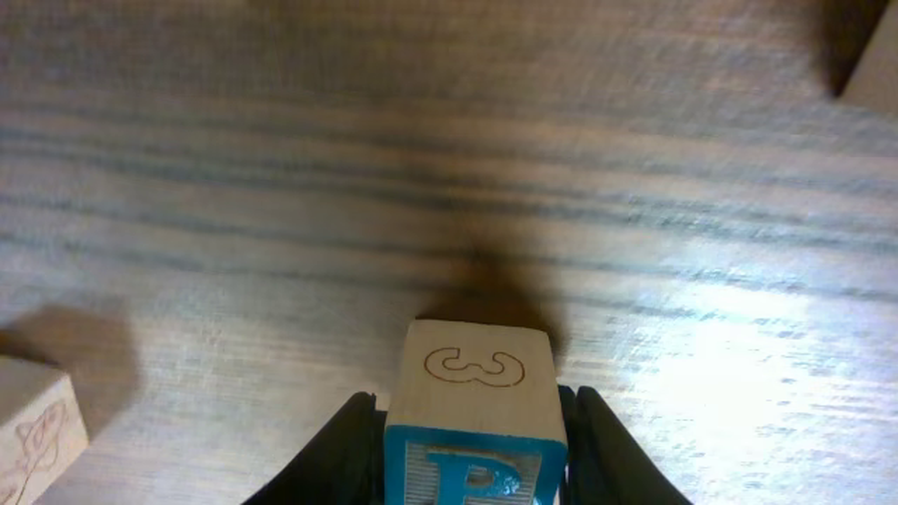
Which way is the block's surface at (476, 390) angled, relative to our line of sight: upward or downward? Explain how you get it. Normal (right, down, forward): (0.04, -0.86, -0.50)
Result: Up
